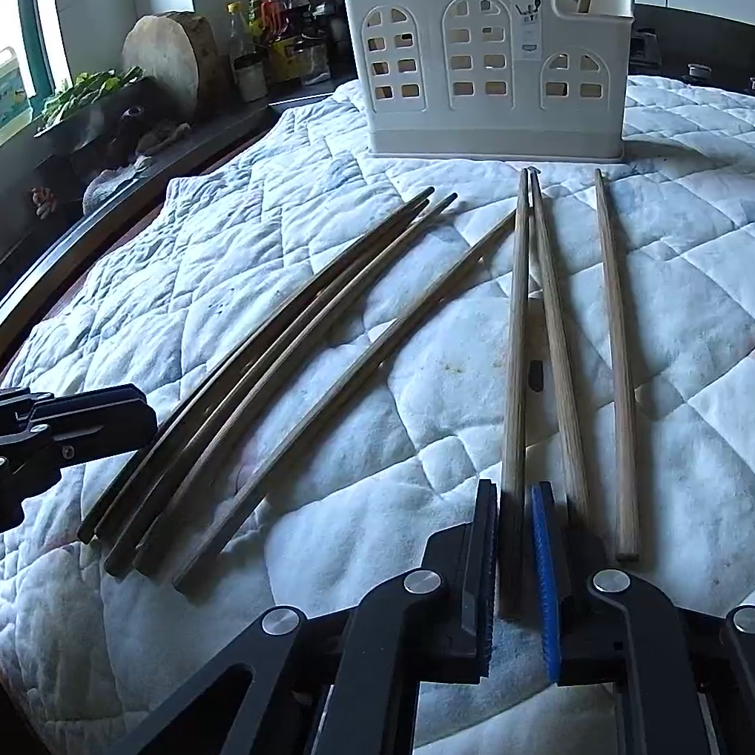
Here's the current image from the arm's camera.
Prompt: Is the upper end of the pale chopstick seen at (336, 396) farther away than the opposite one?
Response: Yes.

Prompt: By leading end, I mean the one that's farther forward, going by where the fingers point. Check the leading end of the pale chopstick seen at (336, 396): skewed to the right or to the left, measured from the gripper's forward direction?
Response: To the right.

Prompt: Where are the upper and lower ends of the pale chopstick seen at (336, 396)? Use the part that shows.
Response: (515, 217) and (179, 590)

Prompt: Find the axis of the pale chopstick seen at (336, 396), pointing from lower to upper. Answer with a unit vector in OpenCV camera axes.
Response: x=0.62, y=-0.67, z=0.41

